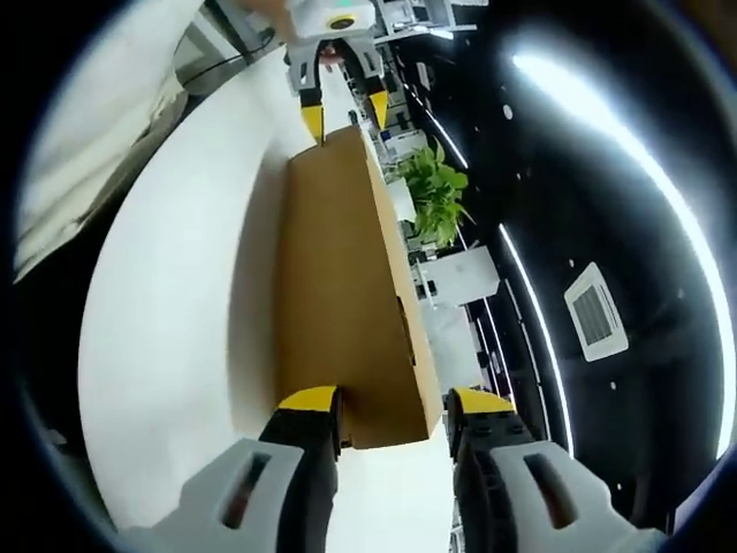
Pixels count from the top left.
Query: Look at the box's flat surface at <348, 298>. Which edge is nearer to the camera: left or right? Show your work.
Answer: Normal (right, down, forward): x=-0.40, y=-0.40, z=-0.83
Result: the right edge
